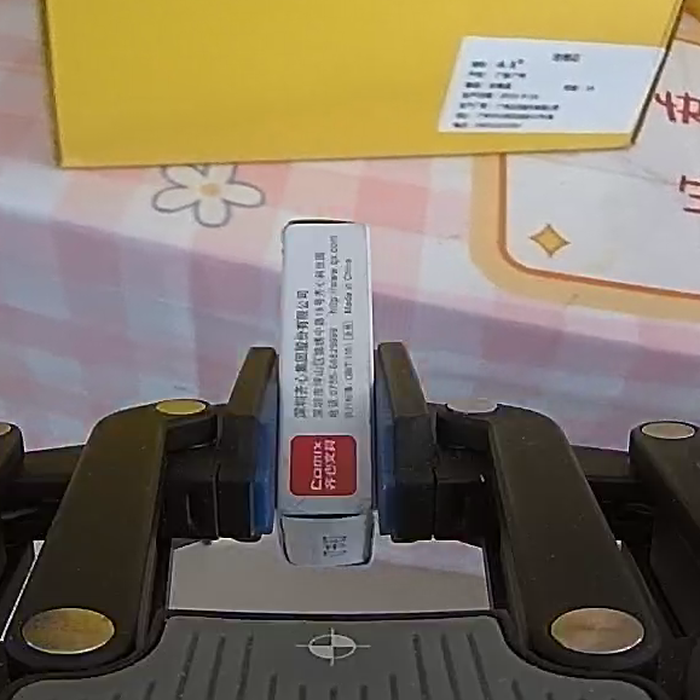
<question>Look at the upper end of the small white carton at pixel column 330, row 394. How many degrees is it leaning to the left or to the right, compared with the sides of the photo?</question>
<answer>To the right by 2 deg</answer>
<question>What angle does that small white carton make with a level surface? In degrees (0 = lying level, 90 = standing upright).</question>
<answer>8 deg</answer>
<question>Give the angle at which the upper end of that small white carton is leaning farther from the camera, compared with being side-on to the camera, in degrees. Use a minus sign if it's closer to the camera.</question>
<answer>28</answer>
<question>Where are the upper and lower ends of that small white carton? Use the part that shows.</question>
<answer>column 337, row 219 and column 323, row 567</answer>
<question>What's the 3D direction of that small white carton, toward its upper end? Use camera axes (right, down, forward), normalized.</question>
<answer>x=0.02, y=-0.87, z=0.49</answer>
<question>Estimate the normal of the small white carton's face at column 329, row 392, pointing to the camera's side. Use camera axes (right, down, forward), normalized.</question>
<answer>x=0.01, y=-0.50, z=-0.87</answer>
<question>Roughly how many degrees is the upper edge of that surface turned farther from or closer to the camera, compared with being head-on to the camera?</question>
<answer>Farther from the camera by 27 deg</answer>
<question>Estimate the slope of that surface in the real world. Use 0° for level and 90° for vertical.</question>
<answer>10 deg</answer>
